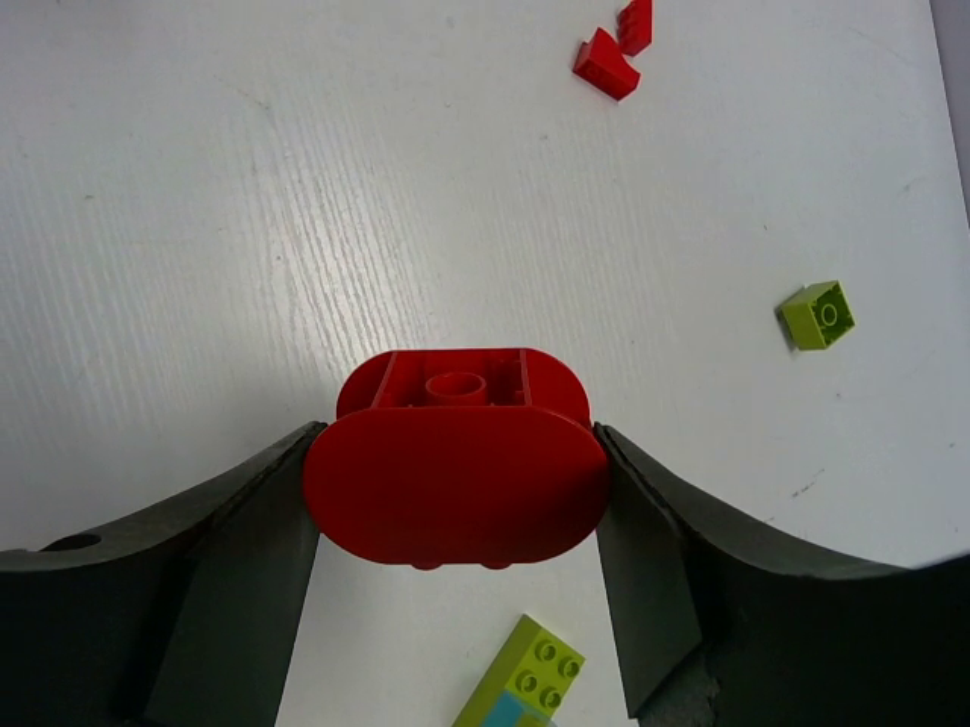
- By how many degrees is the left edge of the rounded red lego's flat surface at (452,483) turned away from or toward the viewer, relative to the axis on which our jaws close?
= 1 degree toward
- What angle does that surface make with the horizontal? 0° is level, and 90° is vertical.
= 34 degrees
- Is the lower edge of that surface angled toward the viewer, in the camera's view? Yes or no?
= no
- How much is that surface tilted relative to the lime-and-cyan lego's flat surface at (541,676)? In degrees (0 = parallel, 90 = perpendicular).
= 40 degrees
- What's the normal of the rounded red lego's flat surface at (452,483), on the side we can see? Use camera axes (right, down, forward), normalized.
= (0.01, 0.41, -0.91)
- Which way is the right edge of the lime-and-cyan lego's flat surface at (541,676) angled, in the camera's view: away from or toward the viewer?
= away
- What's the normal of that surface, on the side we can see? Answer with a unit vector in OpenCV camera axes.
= (0.33, -0.19, -0.92)
